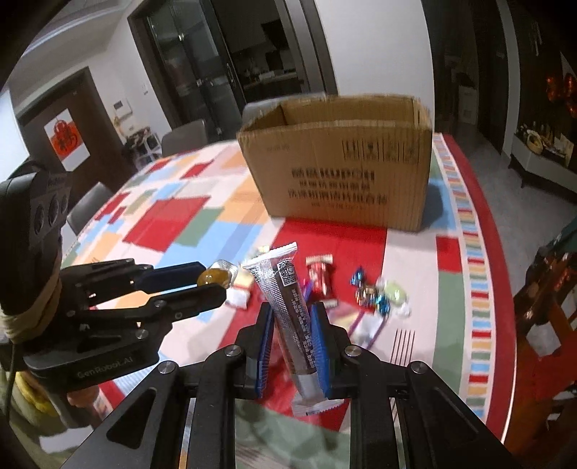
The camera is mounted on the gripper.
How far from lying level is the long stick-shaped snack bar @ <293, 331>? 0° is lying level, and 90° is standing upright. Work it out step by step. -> Ends: lower <317, 413>; upper <270, 248>
Axis, upper to lower (right, down, forward): x=0.25, y=0.96, z=-0.15
Up: x=-0.25, y=-0.69, z=-0.68
Result: 39°
